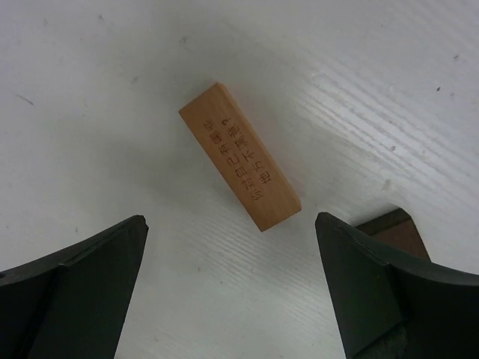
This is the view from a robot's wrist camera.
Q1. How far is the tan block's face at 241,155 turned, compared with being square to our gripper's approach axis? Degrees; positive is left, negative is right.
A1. 7

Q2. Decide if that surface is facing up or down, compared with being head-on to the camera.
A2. Down

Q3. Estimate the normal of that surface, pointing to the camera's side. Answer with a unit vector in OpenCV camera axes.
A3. (-0.10, 0.25, -0.96)

